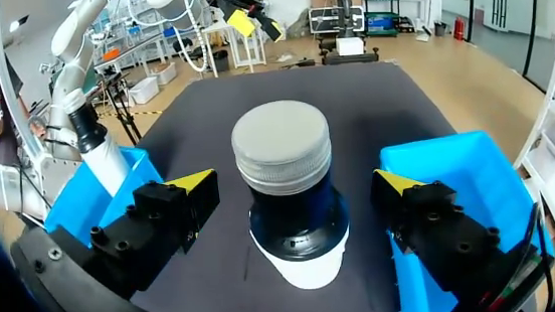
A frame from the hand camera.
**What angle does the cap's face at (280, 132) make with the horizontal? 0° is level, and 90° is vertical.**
1 degree

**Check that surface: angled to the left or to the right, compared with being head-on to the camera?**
Left

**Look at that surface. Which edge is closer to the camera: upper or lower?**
Lower

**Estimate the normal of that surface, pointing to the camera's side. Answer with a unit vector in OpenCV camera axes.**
[-0.17, -0.71, -0.68]

